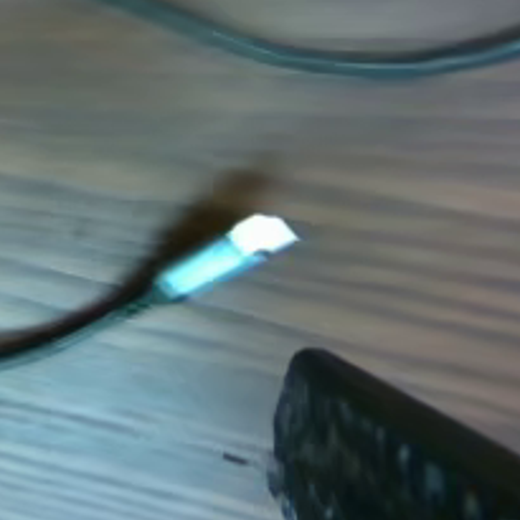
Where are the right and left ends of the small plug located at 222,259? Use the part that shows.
288,223 and 157,293
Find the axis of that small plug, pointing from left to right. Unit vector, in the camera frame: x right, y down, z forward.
(0.82, -0.48, -0.32)
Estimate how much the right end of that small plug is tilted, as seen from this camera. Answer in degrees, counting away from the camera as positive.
-21
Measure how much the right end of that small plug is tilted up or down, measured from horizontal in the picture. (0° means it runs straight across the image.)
28 degrees up.
